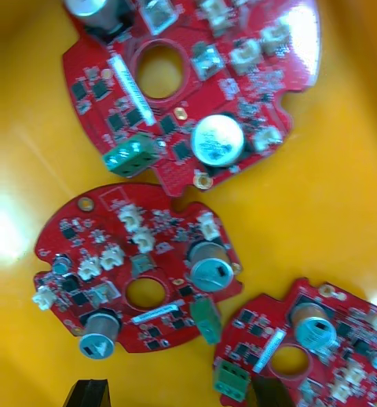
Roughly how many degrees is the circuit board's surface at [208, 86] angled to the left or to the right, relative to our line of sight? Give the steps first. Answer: Normal (right, down, forward): (-0.22, 0.10, -0.97)
Result: left by 10°
